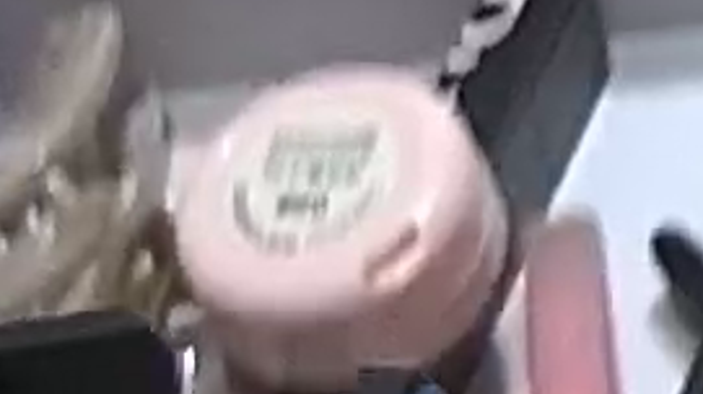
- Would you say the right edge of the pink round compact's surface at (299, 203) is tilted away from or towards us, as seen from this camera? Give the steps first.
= Normal (right, down, forward): [-0.34, -0.62, -0.71]
Result: Towards.
